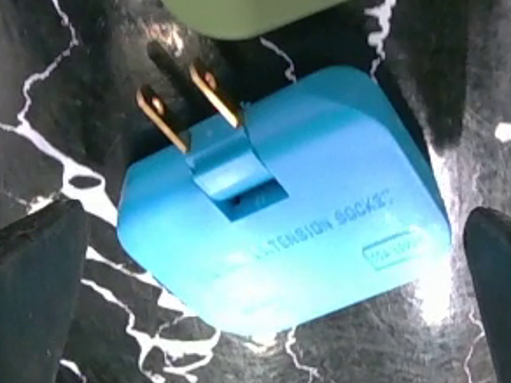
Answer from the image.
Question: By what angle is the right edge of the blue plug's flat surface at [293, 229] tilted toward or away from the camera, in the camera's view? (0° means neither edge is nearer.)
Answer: 3° away from the camera

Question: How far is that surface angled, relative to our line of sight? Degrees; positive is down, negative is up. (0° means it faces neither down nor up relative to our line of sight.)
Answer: 45

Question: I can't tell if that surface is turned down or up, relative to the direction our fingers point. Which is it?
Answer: Up

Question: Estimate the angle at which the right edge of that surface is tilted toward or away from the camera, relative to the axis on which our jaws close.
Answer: 2° away from the camera

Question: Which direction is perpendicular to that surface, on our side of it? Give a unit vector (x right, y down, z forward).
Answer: [0.00, 0.66, -0.75]

